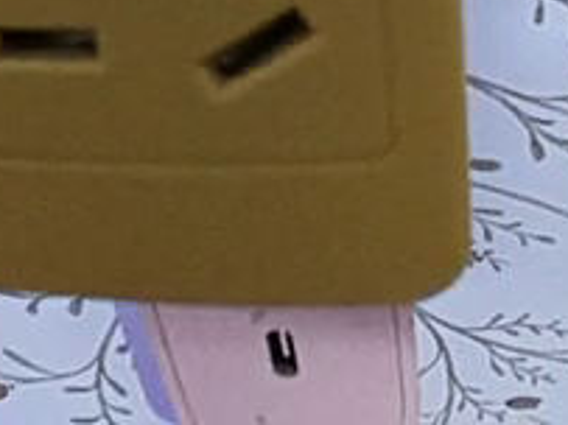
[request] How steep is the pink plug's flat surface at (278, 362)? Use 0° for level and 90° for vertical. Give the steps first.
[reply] Normal (right, down, forward): x=-0.04, y=0.68, z=-0.73
Up: x=-0.05, y=0.65, z=-0.76
Result: 2°.
